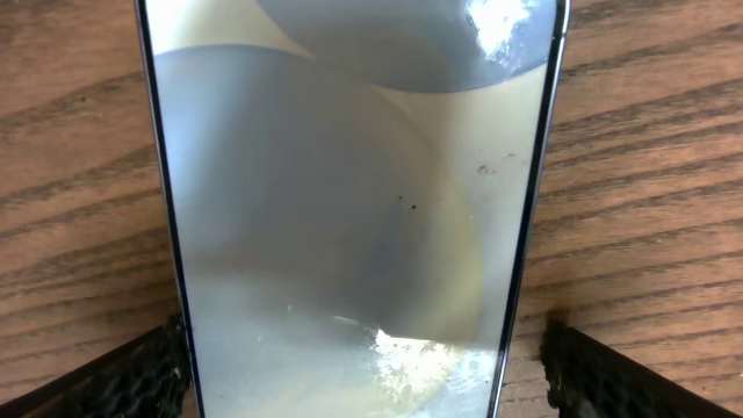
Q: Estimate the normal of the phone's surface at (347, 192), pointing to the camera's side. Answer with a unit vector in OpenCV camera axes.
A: [-0.01, 0.30, -0.95]
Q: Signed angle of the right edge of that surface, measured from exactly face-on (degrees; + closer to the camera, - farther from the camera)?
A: 4
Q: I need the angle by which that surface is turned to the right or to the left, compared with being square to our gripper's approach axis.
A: 0 degrees
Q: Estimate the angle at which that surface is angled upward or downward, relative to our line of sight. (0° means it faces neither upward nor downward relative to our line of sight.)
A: 15 degrees downward
